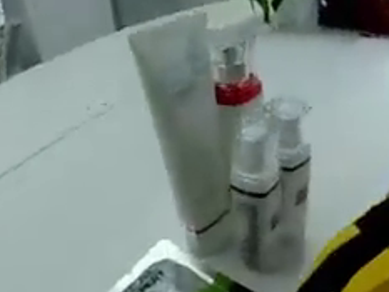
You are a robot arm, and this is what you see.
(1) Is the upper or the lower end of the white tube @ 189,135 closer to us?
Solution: The upper end
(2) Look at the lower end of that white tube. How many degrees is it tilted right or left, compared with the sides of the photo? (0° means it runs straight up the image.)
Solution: 13° right
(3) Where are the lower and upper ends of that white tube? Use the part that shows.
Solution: 216,252 and 164,19
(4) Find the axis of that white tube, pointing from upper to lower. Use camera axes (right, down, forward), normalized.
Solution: [0.19, 0.86, 0.47]
